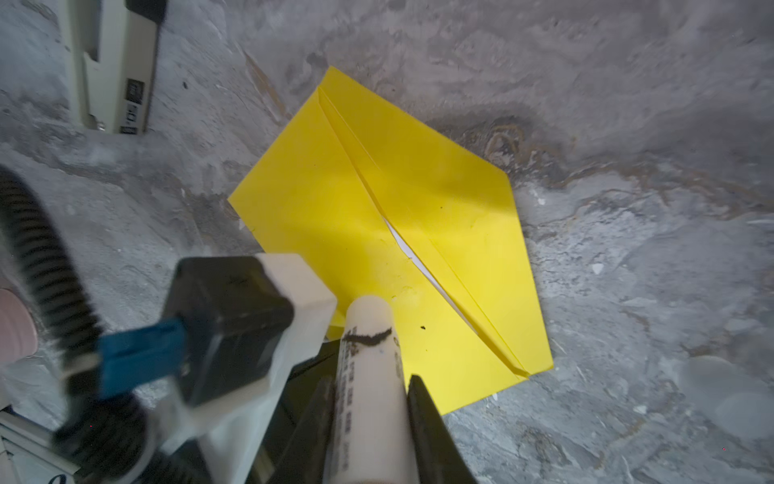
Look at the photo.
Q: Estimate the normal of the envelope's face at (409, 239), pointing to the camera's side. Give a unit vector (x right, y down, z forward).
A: x=-0.24, y=0.24, z=-0.94
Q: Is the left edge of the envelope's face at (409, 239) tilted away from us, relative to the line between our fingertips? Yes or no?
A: Yes
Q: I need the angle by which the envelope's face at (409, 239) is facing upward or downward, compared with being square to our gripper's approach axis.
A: Upward by 13 degrees
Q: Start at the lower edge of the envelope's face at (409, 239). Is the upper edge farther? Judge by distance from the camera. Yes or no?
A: No
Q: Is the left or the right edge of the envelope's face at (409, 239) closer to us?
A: The right edge
